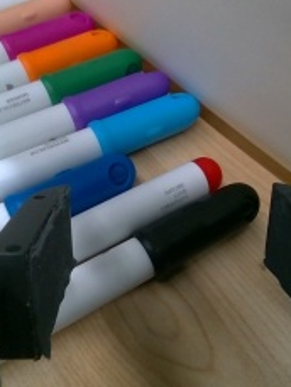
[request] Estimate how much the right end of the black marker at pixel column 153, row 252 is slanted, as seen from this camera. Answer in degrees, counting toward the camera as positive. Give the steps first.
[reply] Ends: right column 256, row 194; left column 46, row 312
Axis, left to right (right, down, forward): [0.86, -0.44, 0.25]
Result: -12
